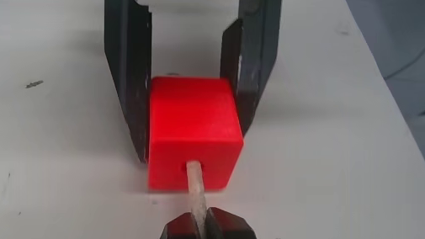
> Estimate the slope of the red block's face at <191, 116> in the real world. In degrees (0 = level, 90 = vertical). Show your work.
Normal (right, down, forward): x=0.15, y=-0.67, z=-0.72
Up: x=0.15, y=-0.64, z=-0.75
Result: 2 deg
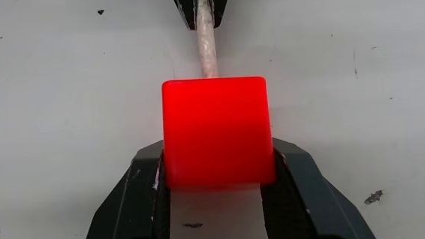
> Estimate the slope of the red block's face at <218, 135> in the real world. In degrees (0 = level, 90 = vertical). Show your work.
Normal (right, down, forward): x=0.04, y=-0.22, z=-0.98
Up: x=0.09, y=-0.30, z=-0.95
Result: 6 deg
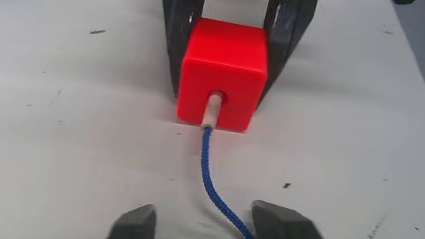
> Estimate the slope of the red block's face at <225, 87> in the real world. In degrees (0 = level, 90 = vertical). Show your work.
Normal (right, down, forward): x=-0.09, y=0.67, z=-0.74
Up: x=0.14, y=-0.68, z=-0.72
Result: 86 deg
